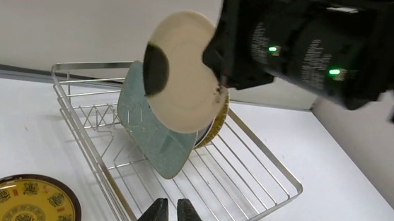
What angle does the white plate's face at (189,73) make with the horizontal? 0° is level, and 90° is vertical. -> 86 degrees
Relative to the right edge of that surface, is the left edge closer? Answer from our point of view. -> Nope
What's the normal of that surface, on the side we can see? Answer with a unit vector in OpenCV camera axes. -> [-0.63, 0.13, -0.76]
